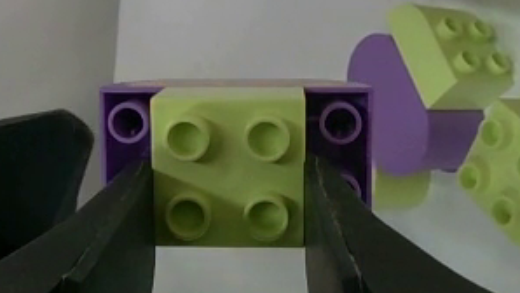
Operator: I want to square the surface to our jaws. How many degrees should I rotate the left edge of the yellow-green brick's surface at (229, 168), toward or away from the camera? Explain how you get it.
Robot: Normal (right, down, forward): (0.00, 0.24, -0.97)
Line between the fingertips: (1.00, -0.01, 0.00)
Result: 0°.
